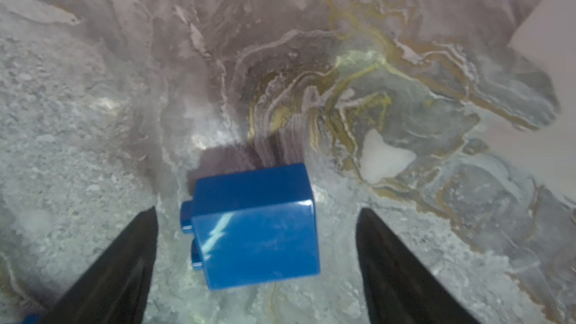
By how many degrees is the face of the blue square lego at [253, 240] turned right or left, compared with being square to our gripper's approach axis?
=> 1° right
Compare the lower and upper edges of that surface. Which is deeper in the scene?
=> lower
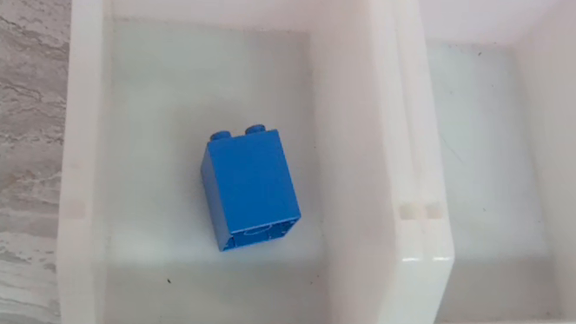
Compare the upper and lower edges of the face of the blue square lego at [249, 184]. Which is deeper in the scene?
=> upper
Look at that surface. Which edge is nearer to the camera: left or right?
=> left
